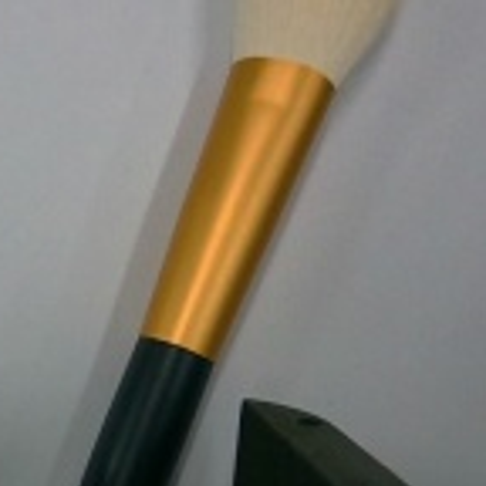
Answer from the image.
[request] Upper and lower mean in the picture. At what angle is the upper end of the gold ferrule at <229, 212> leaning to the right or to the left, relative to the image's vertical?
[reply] Right by 22°
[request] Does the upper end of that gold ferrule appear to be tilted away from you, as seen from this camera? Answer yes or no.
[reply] Yes
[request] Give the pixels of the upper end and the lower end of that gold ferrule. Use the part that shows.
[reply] <291, 62> and <173, 346>
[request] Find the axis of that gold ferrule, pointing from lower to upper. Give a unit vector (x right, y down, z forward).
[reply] [0.34, -0.90, 0.28]
